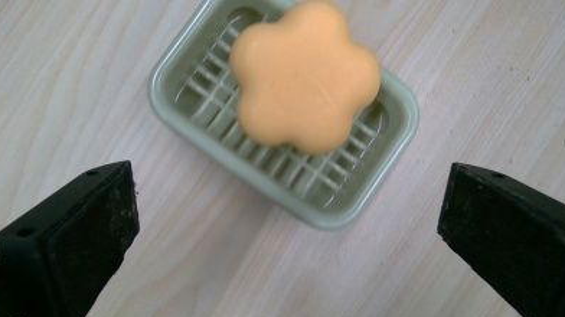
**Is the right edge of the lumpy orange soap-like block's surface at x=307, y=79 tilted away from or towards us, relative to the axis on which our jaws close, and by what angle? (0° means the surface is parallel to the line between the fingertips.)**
1° away.

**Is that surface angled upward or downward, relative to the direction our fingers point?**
Up.

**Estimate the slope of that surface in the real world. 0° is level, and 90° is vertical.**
4°.

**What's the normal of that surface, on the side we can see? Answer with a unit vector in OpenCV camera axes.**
(0.07, 0.02, -1.00)

